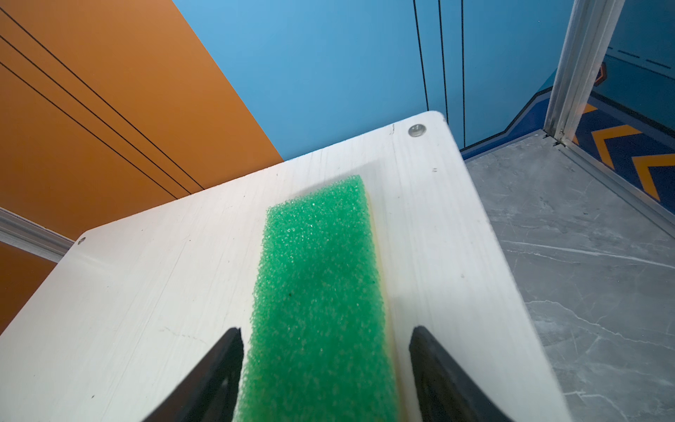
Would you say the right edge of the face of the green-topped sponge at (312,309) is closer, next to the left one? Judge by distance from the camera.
yep

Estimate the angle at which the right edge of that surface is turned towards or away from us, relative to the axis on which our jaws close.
towards us by 20 deg

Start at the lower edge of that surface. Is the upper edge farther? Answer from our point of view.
yep

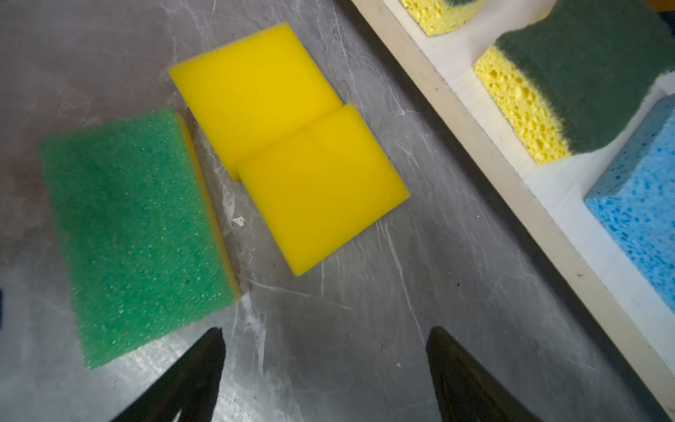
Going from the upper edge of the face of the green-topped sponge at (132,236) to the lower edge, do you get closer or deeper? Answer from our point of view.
closer

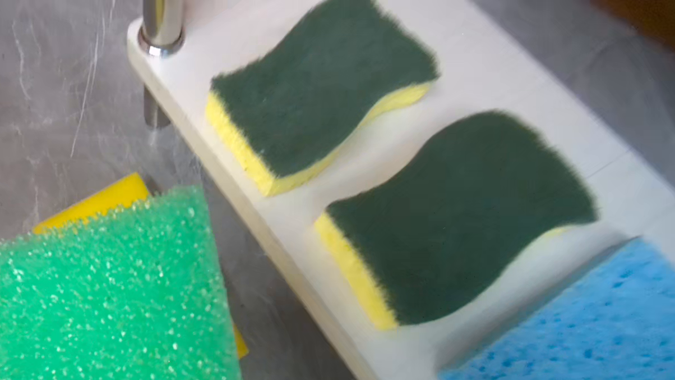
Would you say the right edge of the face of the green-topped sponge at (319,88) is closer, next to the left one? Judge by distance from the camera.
nope

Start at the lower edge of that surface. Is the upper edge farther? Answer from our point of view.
yep

